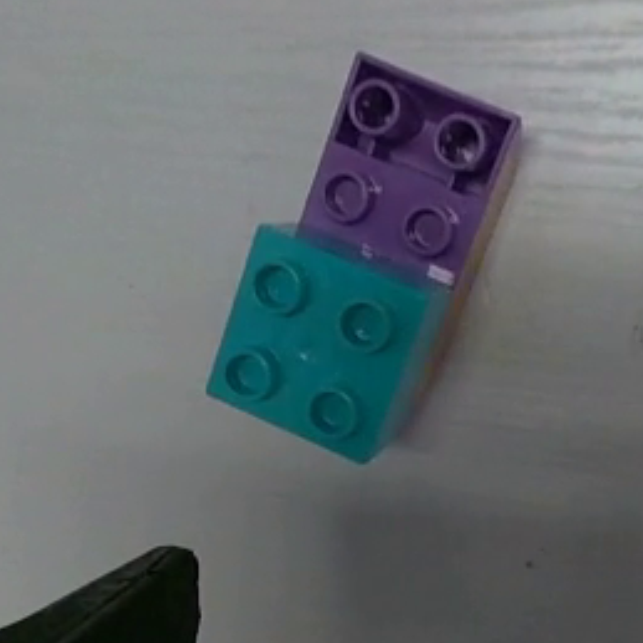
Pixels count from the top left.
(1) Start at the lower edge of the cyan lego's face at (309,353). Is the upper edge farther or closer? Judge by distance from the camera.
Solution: closer
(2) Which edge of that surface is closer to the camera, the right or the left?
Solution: right
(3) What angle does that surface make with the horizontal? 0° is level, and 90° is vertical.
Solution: 3 deg
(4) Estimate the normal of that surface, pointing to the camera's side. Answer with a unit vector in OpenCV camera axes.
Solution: [-0.31, 0.14, -0.94]
